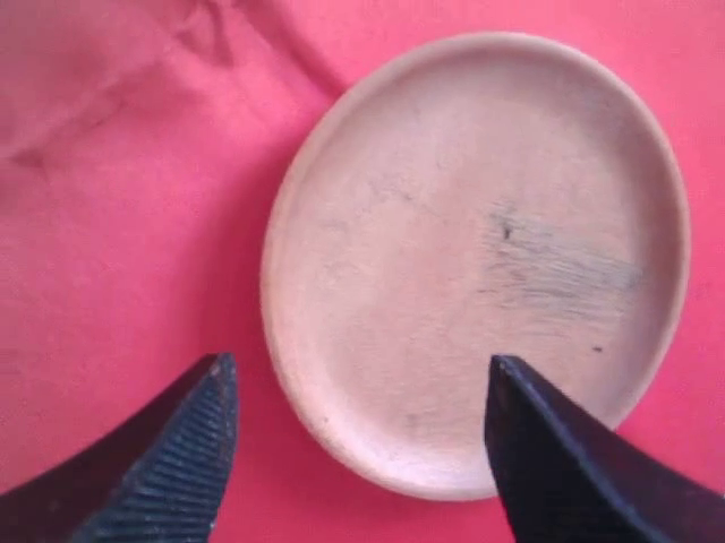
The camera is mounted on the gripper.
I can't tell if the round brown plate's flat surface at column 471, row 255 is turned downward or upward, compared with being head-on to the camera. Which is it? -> Down.
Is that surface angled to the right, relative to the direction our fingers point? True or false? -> True.
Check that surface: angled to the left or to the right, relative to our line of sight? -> Right.
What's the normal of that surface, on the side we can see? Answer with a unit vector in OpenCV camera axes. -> (0.26, 0.21, -0.94)
